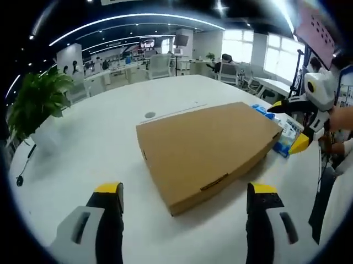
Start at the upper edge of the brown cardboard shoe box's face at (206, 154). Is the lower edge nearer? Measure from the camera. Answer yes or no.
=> Yes
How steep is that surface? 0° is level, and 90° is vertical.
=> 1 degree
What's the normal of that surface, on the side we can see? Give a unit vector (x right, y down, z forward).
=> [-0.03, -0.78, -0.63]
